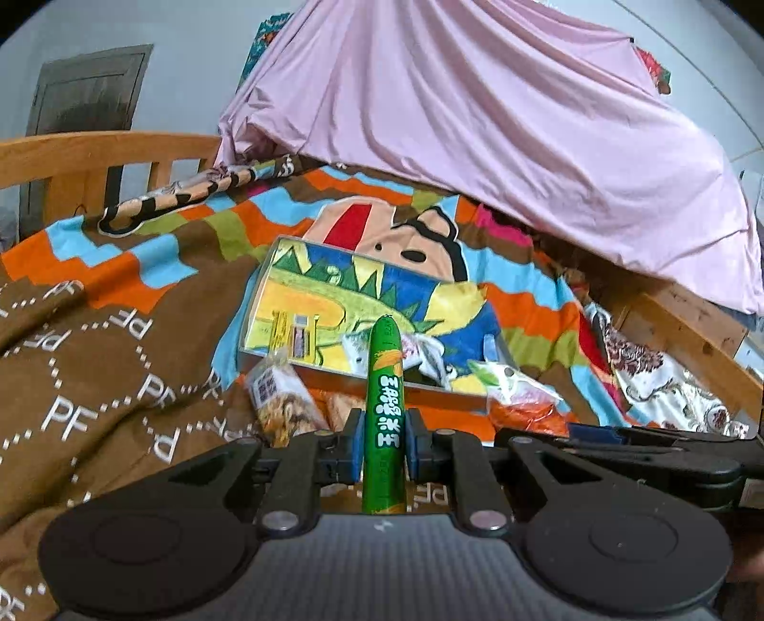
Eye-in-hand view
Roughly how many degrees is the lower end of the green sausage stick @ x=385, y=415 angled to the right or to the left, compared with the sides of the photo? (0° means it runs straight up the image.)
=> left by 2°
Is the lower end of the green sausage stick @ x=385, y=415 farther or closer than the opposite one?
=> closer
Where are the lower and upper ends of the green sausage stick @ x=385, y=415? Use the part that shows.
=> x=381, y=514 and x=388, y=315
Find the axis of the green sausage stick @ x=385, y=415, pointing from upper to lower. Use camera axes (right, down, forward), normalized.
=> [-0.03, 0.62, -0.78]
